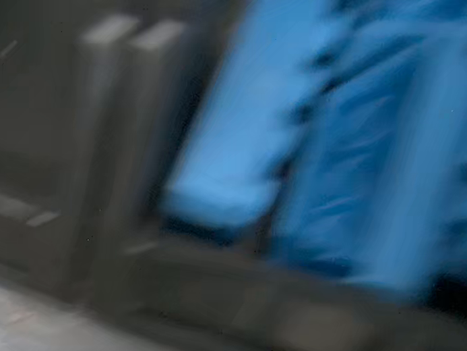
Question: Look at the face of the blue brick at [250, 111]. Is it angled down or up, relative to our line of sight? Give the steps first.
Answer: Normal (right, down, forward): x=0.23, y=-0.48, z=-0.85
Result: up

